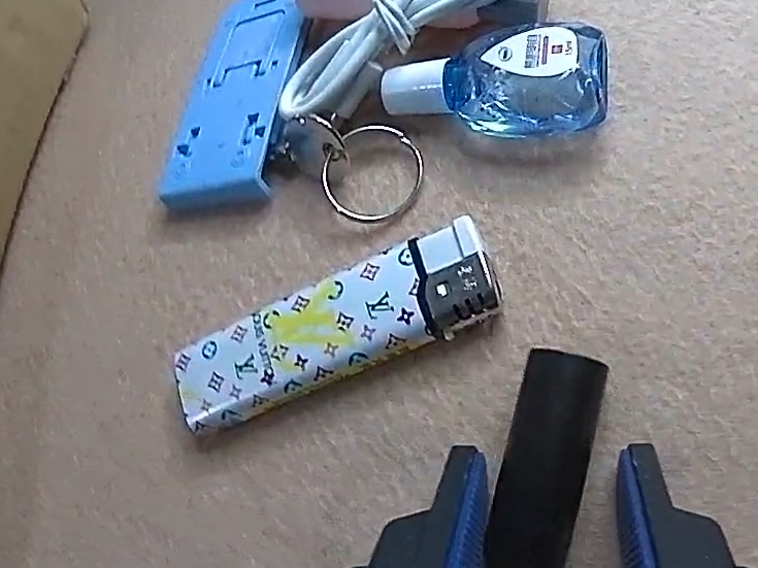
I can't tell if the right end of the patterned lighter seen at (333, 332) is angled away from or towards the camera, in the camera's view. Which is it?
Towards.
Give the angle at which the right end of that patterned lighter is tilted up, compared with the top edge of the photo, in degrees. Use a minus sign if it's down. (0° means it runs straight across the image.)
24
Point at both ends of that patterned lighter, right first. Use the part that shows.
(493, 262) and (177, 405)
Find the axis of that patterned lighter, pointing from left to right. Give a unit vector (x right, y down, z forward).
x=0.89, y=-0.40, z=-0.22
